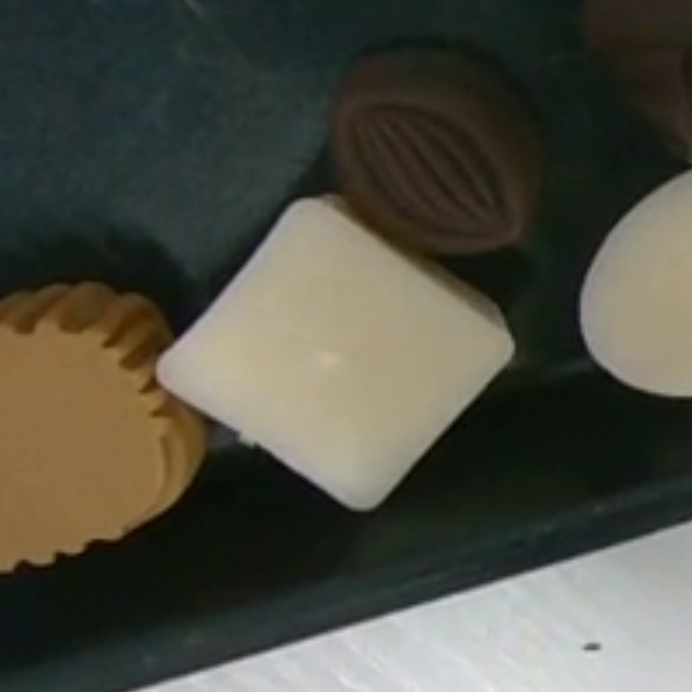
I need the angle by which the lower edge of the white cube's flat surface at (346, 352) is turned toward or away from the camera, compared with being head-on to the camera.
11 degrees away
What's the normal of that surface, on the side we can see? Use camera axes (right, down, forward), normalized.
[-0.10, 0.18, -0.98]
